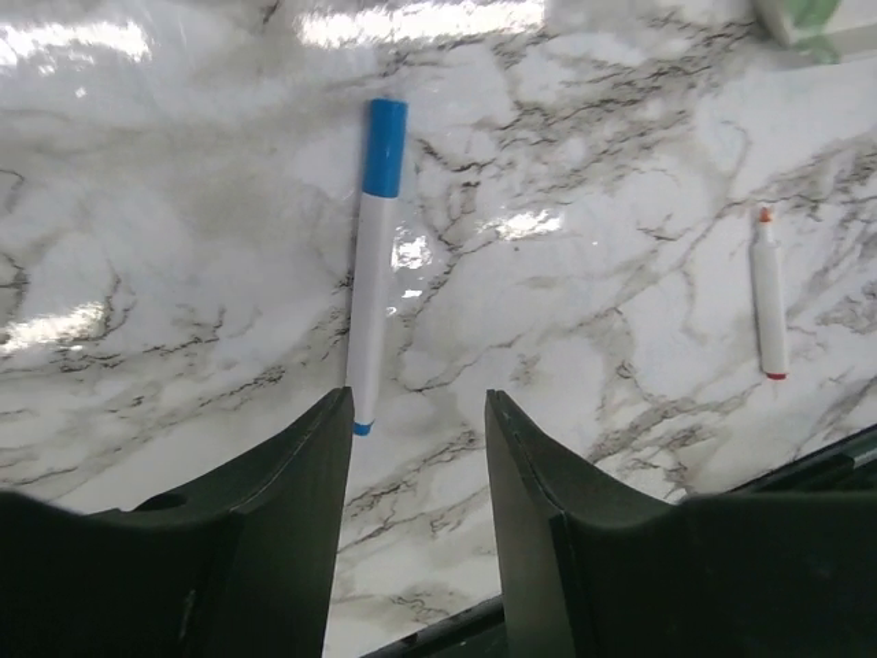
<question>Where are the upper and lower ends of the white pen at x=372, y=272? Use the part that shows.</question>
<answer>x=389, y=99 and x=357, y=435</answer>
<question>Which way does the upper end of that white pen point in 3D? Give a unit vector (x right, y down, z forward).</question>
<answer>(0.13, -0.93, -0.35)</answer>
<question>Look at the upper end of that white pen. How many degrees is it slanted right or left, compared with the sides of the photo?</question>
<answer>5° right</answer>
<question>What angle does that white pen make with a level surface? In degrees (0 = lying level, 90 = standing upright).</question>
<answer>0°</answer>
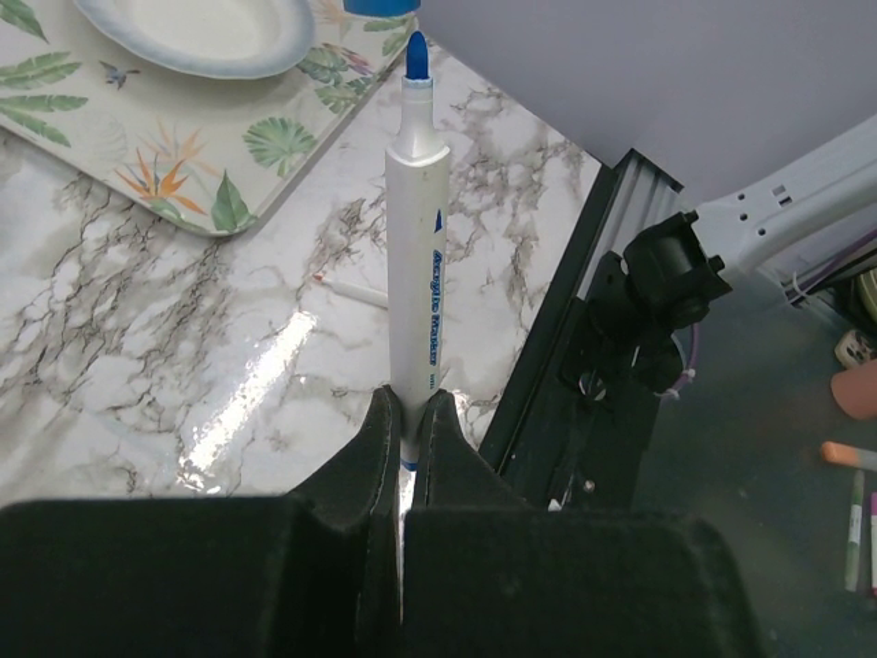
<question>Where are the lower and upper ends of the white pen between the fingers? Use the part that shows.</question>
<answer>x=415, y=462 and x=418, y=32</answer>
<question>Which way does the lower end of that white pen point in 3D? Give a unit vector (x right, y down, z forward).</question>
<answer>(-0.03, 0.77, 0.64)</answer>
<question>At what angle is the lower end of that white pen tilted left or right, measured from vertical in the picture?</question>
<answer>0°</answer>
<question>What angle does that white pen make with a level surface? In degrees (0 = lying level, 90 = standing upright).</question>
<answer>60°</answer>
